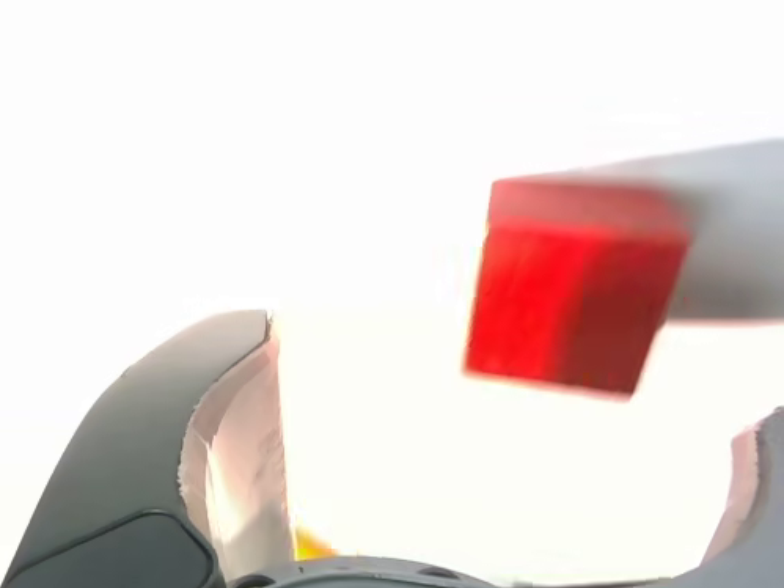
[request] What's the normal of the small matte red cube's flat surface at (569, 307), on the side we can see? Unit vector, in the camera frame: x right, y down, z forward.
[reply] [-0.14, 0.39, -0.91]
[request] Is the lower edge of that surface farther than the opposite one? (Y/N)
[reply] Y
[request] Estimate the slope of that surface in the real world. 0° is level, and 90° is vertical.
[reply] 2°
